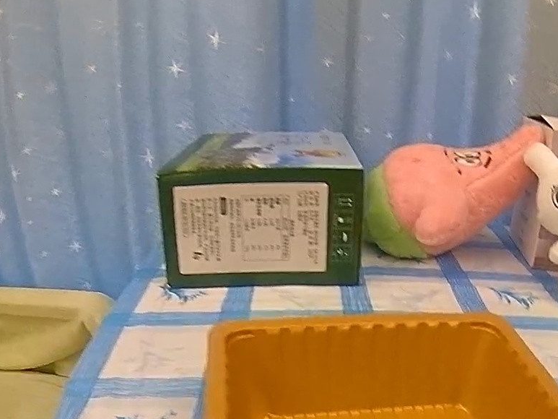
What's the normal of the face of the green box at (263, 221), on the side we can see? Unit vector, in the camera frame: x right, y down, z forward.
x=-0.03, y=0.25, z=-0.97
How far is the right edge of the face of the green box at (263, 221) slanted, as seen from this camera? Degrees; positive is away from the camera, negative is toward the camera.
-4
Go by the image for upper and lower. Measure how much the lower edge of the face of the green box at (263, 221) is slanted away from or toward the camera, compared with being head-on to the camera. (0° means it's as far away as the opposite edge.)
16 degrees away from the camera
